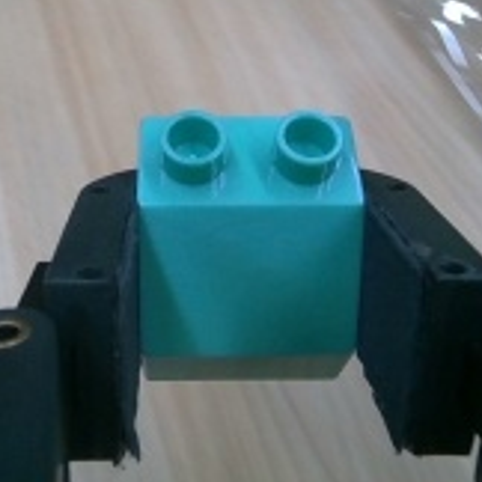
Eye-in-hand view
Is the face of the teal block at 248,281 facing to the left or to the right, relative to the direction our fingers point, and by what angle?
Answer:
1° to the left
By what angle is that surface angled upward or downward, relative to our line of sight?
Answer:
20° downward
